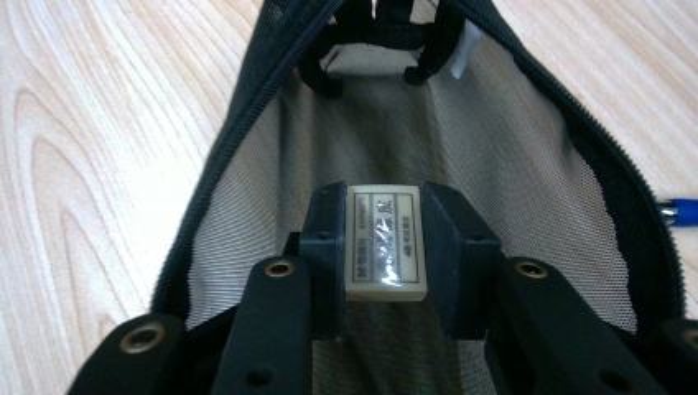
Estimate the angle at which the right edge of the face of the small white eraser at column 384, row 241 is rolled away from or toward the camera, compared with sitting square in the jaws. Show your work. Normal (right, down, forward): x=0.01, y=-0.51, z=-0.86
Line between the fingertips: x=1.00, y=0.01, z=0.01
Result: 0 degrees
